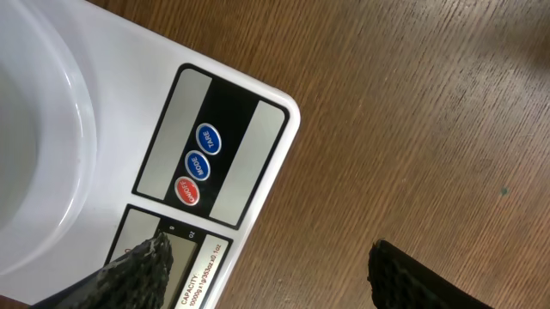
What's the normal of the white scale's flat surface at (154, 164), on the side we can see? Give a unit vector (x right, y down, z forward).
[0.11, 0.21, -0.97]
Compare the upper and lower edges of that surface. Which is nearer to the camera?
the upper edge
